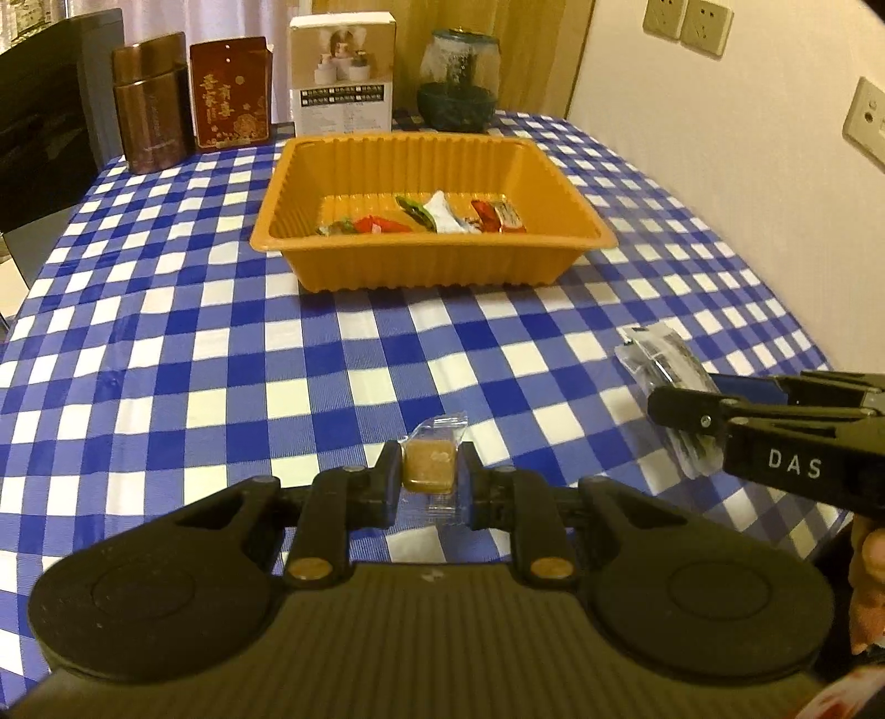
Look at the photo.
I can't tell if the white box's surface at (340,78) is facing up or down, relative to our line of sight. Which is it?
Down.
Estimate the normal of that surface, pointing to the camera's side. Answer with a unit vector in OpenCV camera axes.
[0.24, 0.78, -0.58]
